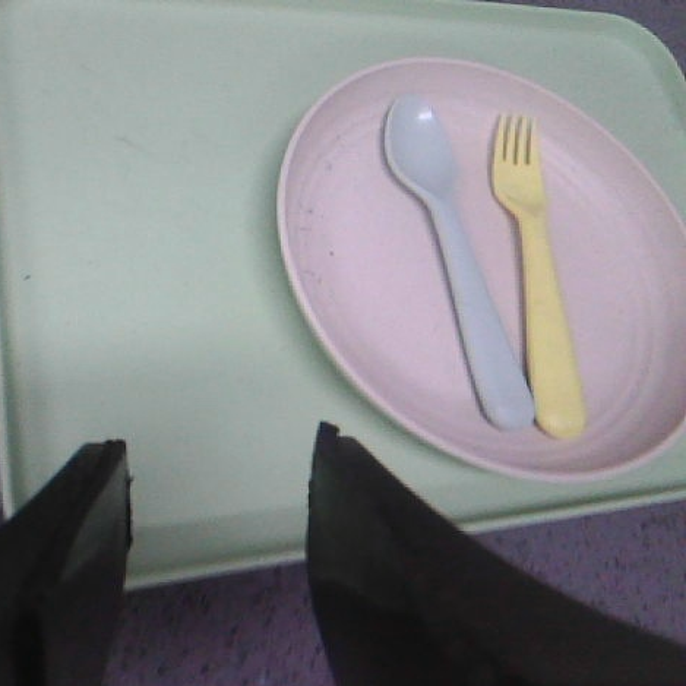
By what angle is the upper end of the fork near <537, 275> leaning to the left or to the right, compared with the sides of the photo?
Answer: left by 9°
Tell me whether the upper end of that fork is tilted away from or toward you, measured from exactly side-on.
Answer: away
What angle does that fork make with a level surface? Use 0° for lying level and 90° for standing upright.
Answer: 1°
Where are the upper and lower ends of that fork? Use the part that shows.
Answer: <511, 114> and <564, 438>
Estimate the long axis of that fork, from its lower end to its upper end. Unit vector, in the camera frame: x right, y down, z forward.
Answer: [-0.02, -0.91, 0.41]
